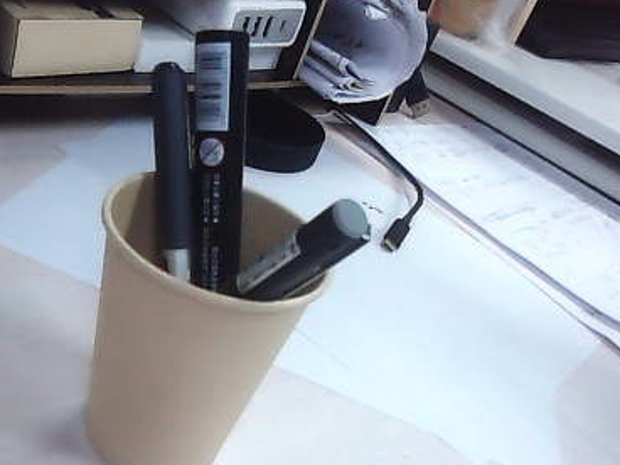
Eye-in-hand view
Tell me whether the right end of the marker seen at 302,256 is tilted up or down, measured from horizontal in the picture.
up
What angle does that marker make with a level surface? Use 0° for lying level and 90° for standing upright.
62 degrees
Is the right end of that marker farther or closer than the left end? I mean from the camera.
closer
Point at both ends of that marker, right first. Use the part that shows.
366,212 and 240,299
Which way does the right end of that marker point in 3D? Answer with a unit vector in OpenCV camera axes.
[0.72, -0.51, -0.47]
